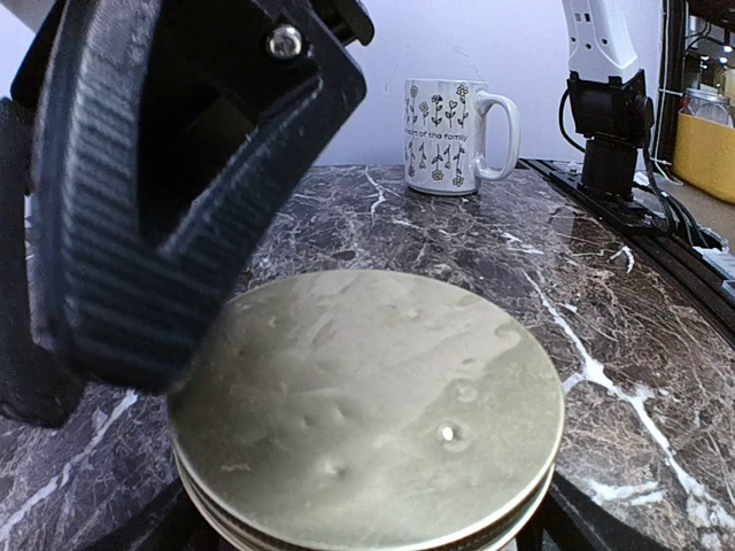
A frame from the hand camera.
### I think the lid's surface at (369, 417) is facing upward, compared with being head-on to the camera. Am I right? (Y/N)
Y

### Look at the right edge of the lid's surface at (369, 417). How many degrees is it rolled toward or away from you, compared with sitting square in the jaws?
1 deg away from me

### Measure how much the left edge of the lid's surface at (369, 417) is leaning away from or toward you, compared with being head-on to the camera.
1 deg toward me

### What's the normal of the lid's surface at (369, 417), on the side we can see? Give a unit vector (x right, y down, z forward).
[0.01, -0.83, -0.56]

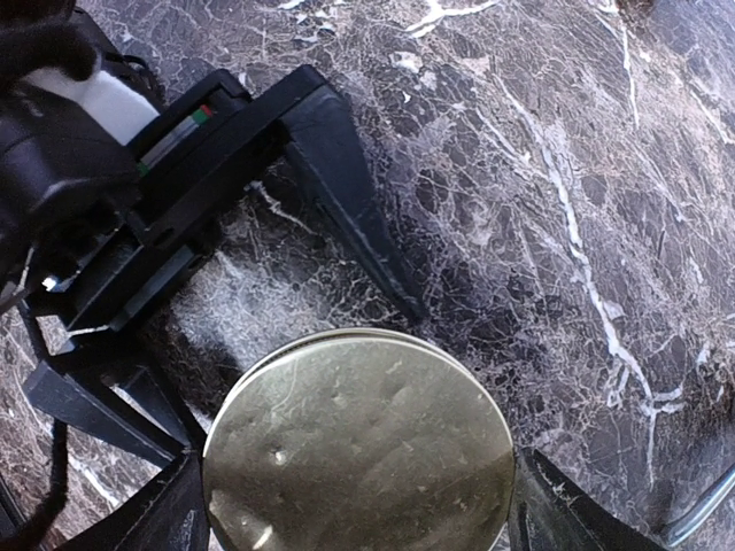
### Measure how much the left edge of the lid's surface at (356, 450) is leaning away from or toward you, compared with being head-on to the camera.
1 deg toward me

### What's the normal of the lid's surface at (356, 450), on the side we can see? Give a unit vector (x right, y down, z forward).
[0.04, -0.12, -0.99]

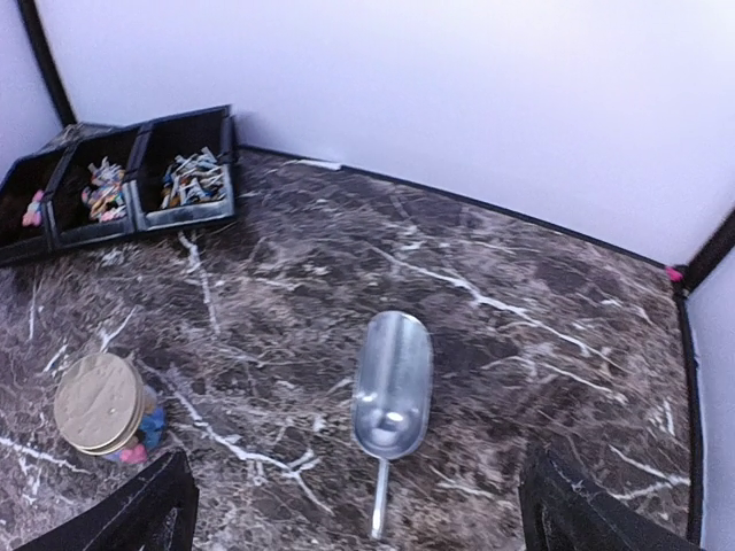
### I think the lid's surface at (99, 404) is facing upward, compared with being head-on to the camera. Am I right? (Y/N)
Y

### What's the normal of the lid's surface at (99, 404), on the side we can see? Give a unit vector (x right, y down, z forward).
[0.03, -0.60, -0.80]

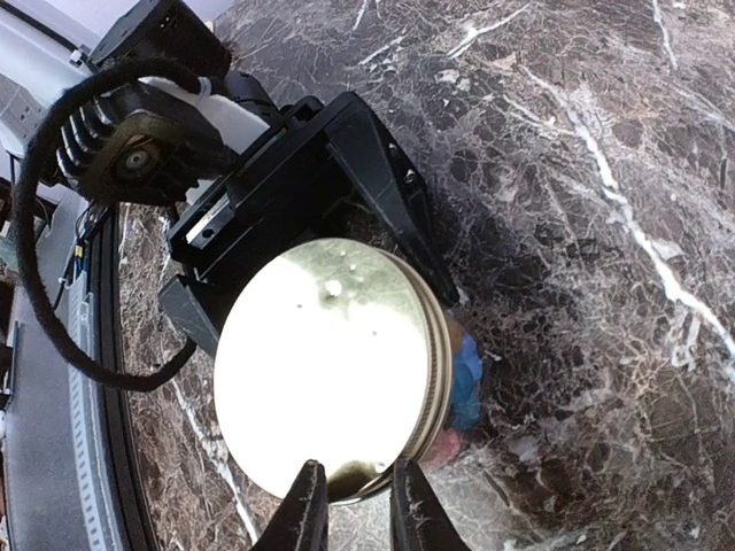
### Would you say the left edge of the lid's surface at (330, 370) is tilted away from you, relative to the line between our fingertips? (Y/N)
Y

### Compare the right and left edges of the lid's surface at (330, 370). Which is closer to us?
the right edge

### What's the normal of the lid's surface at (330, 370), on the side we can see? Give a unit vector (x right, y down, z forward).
[-0.47, -0.33, -0.82]

